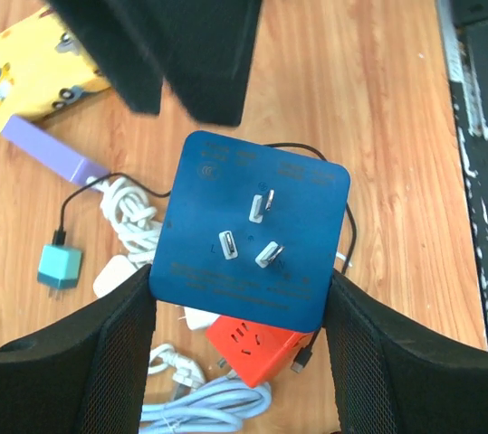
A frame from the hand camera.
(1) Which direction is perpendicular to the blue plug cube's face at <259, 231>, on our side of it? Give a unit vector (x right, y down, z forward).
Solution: (0.02, -0.15, -0.99)
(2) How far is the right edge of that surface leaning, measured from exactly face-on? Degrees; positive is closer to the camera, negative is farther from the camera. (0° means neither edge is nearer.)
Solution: -3
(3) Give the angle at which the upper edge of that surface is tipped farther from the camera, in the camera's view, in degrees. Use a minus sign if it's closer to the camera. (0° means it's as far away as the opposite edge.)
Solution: 6
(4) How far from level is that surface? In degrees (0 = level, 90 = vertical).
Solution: 24°
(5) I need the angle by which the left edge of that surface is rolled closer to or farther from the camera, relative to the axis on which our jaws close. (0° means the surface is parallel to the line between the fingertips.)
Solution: 2° closer
